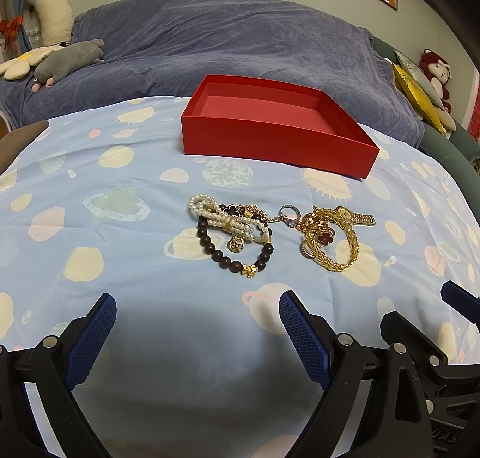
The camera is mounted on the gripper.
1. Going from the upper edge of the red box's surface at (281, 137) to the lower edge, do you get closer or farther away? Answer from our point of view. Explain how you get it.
Normal (right, down, forward): x=-0.02, y=0.76, z=-0.65
Result: Farther away.
